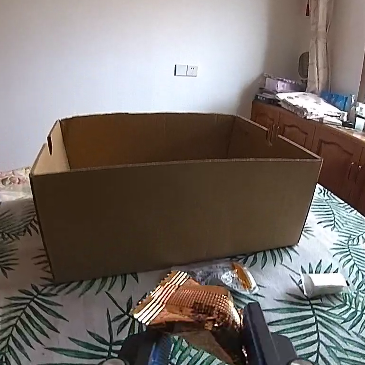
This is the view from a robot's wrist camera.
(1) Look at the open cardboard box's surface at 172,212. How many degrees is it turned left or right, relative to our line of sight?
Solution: 19 degrees right
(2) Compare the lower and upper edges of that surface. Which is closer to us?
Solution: The upper edge
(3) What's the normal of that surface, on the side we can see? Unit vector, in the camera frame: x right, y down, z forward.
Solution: x=0.30, y=0.44, z=-0.85
